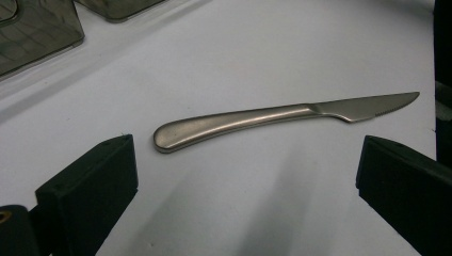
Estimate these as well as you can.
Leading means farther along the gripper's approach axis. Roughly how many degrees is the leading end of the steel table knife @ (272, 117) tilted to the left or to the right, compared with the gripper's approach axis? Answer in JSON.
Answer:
{"direction": "right", "degrees": 72}
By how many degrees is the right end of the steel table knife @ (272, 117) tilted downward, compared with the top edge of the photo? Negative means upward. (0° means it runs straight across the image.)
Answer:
-7
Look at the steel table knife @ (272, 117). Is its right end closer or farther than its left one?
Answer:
Farther.
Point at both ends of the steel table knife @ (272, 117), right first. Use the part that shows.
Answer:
(420, 99) and (152, 132)
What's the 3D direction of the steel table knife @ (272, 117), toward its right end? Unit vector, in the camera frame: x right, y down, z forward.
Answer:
(0.95, -0.12, 0.29)
